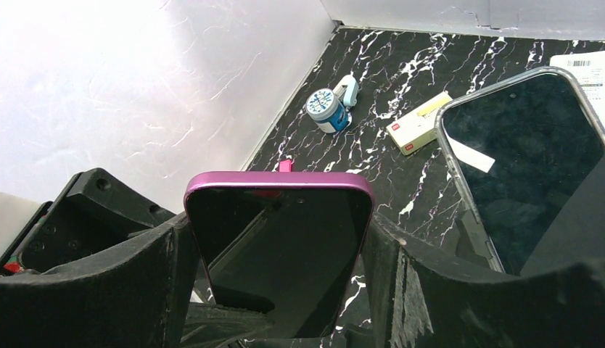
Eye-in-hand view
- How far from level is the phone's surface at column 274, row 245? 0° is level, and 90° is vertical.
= 72°
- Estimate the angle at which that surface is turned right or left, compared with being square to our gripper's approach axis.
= 1° right
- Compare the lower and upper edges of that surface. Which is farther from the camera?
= lower
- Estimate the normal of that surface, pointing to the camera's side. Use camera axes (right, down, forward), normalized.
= x=0.05, y=0.61, z=-0.79
